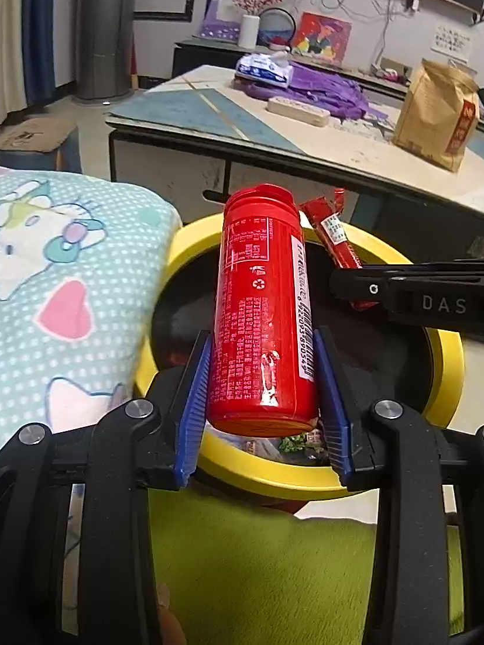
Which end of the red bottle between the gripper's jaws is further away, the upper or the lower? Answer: Upper
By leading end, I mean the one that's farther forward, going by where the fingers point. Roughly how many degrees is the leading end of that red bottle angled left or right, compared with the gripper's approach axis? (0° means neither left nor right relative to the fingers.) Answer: Right by 1°
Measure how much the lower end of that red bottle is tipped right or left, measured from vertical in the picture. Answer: 0°
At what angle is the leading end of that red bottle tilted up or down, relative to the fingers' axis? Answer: Up by 36°
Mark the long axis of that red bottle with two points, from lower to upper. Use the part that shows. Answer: x=262, y=438 and x=262, y=183
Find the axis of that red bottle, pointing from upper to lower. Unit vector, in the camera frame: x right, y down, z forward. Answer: [-0.03, 0.88, -0.48]
